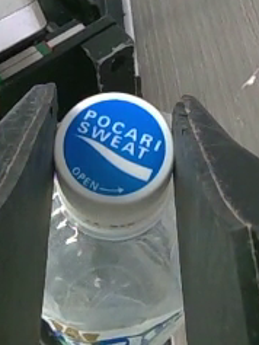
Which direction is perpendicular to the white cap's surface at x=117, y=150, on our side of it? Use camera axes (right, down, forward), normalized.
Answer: [0.06, -0.24, -0.97]
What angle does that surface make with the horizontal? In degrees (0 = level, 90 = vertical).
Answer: 36°
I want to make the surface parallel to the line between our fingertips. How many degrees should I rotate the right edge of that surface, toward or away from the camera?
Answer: turn it 3° toward the camera
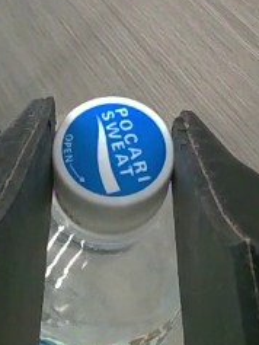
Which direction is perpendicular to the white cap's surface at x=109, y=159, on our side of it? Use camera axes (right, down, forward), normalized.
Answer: [0.09, -0.42, -0.90]
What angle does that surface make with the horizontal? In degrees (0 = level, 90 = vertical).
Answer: 35°
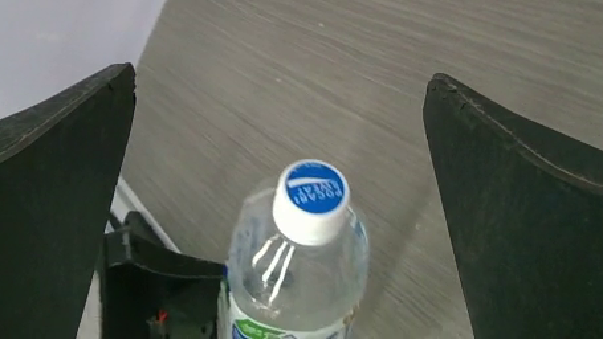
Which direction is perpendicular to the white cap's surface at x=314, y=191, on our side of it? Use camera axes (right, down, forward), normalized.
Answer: [0.12, -0.58, -0.81]
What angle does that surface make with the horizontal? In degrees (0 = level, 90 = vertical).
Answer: 54°
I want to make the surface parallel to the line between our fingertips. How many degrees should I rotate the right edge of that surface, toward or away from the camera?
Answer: turn it 5° toward the camera
